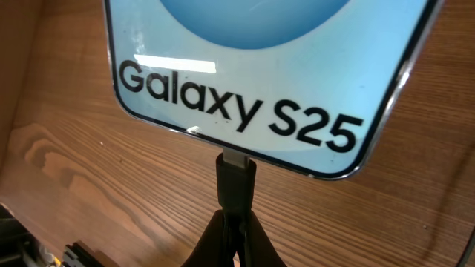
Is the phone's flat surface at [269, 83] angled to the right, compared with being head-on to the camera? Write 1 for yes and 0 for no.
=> 0
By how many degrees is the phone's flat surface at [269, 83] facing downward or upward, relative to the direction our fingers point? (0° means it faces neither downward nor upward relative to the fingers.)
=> Upward by 4°.
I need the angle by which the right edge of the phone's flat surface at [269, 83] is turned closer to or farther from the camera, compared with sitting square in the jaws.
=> Closer to the camera by 22°.
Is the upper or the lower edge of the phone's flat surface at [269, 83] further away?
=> The lower edge.
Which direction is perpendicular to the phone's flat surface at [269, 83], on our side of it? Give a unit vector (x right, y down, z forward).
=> (-0.37, 0.33, -0.87)
